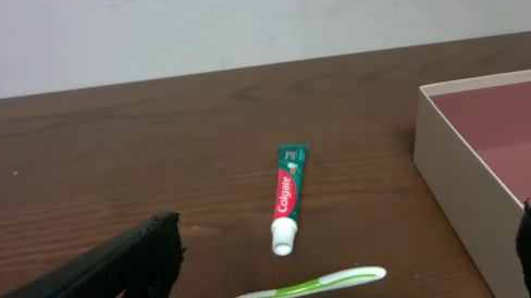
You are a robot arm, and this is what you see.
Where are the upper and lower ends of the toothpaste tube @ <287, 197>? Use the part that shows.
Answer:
<292, 142> and <282, 255>
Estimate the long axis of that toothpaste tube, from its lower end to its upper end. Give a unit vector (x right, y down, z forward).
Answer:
x=0.11, y=-0.57, z=0.81
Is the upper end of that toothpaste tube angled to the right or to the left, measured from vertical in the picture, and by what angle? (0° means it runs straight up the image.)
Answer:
to the right by 5 deg
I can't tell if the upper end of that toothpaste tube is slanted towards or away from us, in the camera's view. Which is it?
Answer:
away from us
